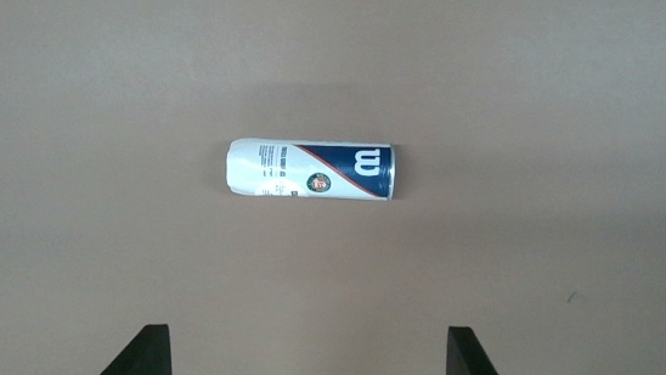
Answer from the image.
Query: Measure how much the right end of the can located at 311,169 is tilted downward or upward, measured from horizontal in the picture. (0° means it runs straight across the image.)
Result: Downward by 4°.
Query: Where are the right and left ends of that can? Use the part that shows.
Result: 394,175 and 226,164
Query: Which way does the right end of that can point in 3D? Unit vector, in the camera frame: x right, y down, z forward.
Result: (1.00, 0.06, 0.04)
